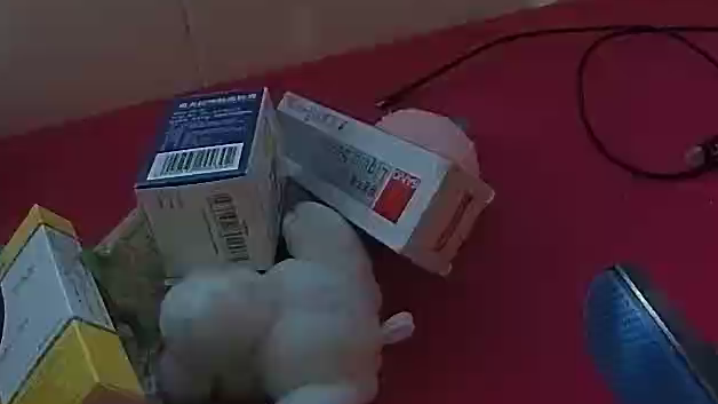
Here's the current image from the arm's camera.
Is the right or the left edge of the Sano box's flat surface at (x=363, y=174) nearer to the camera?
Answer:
right
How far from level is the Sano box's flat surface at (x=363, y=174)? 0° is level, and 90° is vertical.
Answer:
40°
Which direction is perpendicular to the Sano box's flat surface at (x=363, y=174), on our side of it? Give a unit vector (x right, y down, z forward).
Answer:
[-0.71, -0.43, -0.56]
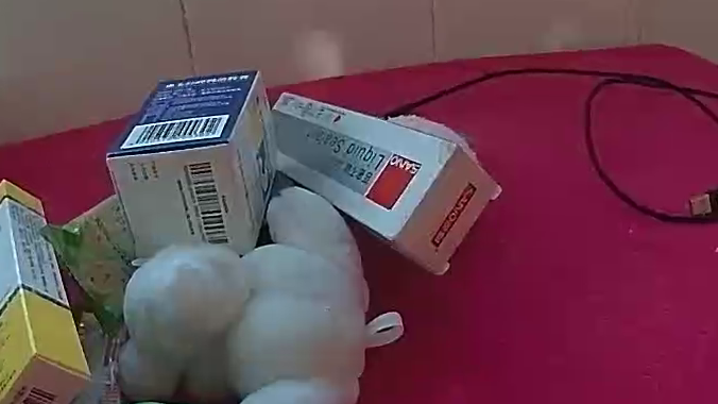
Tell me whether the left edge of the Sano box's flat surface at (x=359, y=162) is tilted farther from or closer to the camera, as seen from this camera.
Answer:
farther
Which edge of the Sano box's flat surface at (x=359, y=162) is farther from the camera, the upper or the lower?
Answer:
upper
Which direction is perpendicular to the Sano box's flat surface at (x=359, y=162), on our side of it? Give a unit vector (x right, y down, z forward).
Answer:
[-0.67, -0.52, -0.53]
